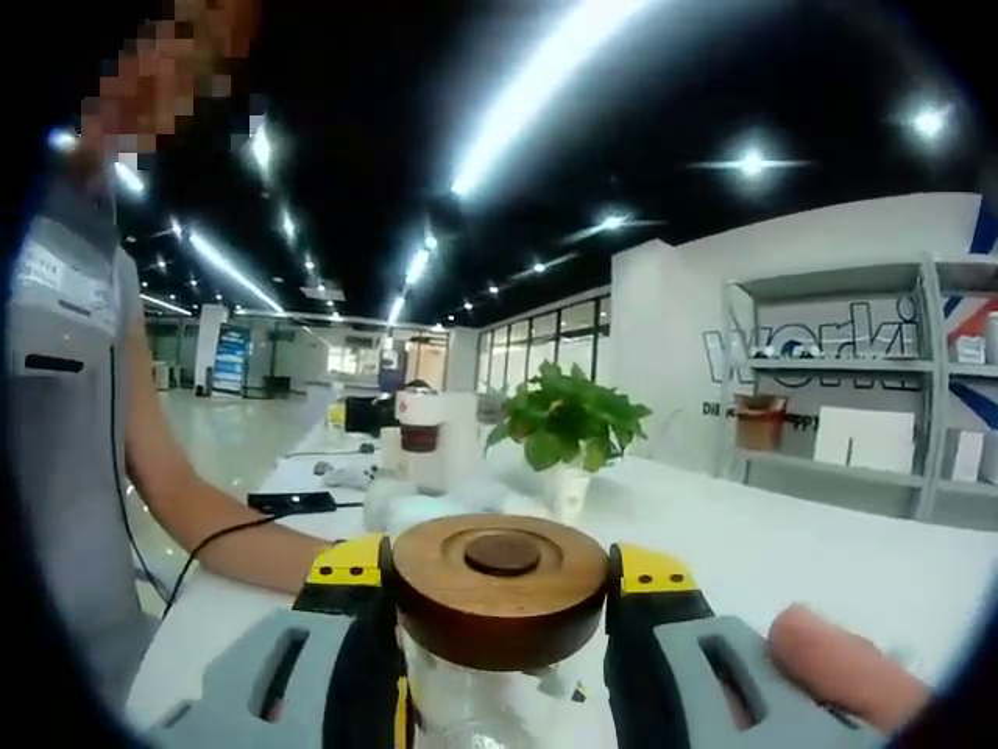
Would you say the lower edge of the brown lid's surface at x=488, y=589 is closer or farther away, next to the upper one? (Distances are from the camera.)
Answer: Closer
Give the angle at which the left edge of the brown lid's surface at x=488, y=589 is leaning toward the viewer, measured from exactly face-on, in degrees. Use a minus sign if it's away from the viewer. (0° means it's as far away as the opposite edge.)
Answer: 5
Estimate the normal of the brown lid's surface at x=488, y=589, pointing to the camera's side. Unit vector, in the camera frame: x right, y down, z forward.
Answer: (0.08, -1.00, -0.05)
